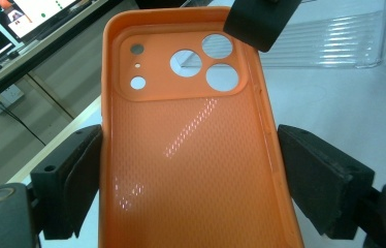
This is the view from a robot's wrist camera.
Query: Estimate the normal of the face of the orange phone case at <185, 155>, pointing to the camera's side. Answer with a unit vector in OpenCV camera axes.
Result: x=0.11, y=-0.34, z=-0.93
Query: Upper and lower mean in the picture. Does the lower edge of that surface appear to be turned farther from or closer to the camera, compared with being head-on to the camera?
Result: closer
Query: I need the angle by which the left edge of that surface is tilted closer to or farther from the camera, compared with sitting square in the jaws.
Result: 0 degrees
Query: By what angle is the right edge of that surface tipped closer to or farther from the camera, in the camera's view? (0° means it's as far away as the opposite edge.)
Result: farther by 5 degrees
